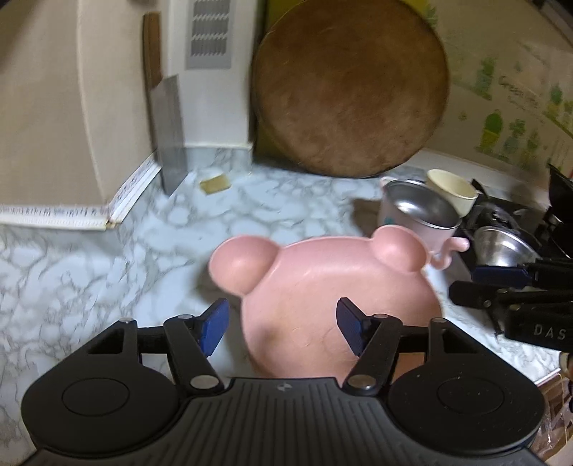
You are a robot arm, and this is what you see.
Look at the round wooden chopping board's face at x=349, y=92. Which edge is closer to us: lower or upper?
the upper edge

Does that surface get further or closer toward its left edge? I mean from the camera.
closer

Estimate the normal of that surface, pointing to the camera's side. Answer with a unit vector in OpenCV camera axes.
x=0.12, y=0.68, z=-0.72

